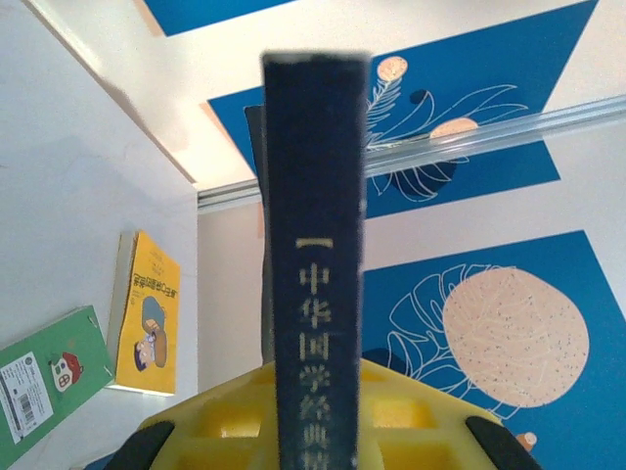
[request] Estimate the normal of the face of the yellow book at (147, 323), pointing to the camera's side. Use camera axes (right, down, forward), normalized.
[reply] (0.98, -0.16, -0.10)
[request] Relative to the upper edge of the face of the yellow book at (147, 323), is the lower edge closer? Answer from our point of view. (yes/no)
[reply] Yes.
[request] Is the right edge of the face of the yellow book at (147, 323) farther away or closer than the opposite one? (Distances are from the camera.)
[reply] Farther away.
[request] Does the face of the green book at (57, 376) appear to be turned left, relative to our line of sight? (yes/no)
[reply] No.
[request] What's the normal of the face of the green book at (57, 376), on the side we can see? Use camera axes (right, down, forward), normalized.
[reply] (0.97, -0.20, -0.13)
